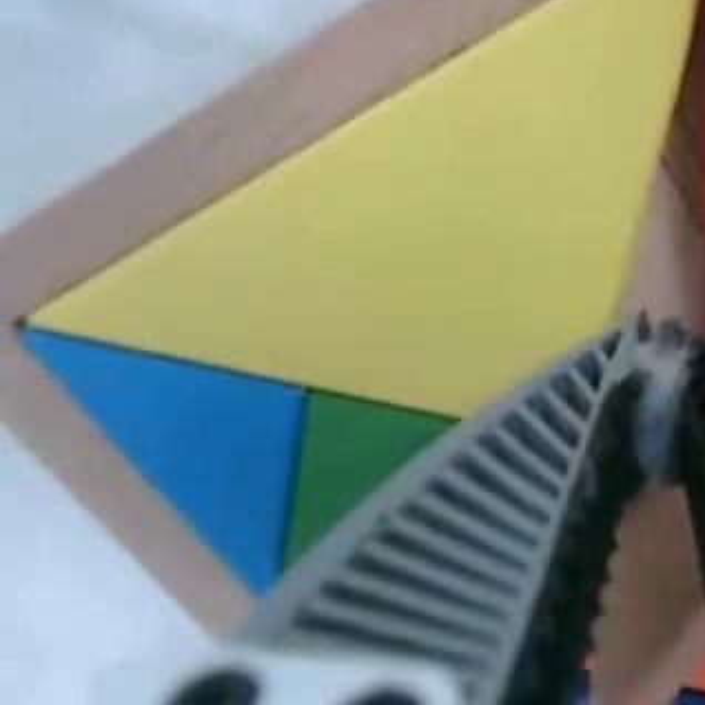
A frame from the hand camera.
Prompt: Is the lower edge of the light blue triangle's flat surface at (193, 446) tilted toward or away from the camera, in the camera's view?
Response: Away.

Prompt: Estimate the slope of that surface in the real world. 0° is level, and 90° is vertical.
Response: 1°.

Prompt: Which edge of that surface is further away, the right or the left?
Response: Left.

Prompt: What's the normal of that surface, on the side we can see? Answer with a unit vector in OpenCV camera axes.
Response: [-0.30, 0.43, -0.85]

